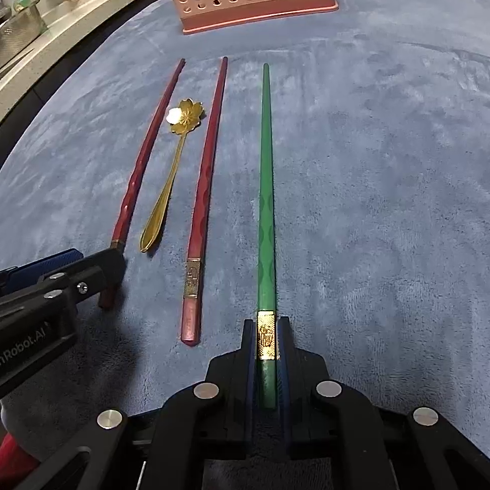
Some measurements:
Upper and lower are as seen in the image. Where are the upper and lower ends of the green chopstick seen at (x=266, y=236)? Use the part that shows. (x=266, y=63) and (x=267, y=409)
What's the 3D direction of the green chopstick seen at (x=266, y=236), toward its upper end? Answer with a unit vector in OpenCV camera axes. [0.03, -0.86, 0.51]
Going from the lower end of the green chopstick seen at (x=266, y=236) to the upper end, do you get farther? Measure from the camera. Yes
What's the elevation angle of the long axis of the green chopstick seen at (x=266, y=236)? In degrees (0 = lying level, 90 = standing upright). 2 degrees
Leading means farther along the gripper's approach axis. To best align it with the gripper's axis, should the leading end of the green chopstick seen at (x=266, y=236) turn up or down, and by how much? Turn it 46 degrees down
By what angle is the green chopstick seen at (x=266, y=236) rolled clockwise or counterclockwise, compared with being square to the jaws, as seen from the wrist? 0 degrees
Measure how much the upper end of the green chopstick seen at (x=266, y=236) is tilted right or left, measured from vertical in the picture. 0 degrees
